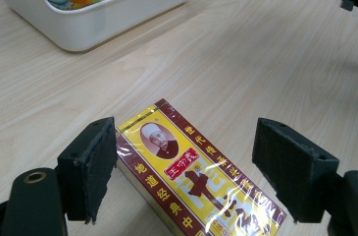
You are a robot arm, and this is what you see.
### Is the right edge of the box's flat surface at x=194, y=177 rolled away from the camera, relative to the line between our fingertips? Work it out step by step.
Normal (right, down, forward): [0.19, -0.57, -0.80]
Line between the fingertips: [1.00, 0.00, 0.06]
Result: Yes

